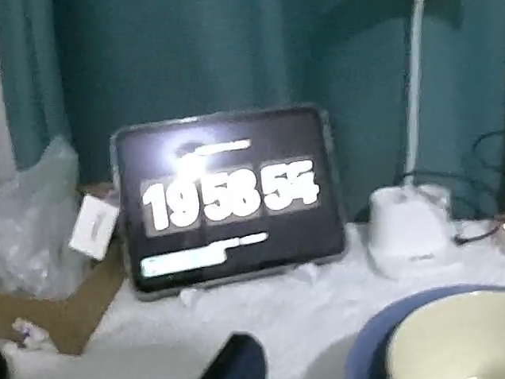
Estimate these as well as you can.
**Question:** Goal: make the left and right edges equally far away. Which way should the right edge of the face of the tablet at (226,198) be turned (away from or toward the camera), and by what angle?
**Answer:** turn it toward the camera by 5°

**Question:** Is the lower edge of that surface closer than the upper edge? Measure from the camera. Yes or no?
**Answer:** yes

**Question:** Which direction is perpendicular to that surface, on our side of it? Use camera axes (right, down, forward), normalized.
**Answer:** [0.13, -0.16, -0.98]

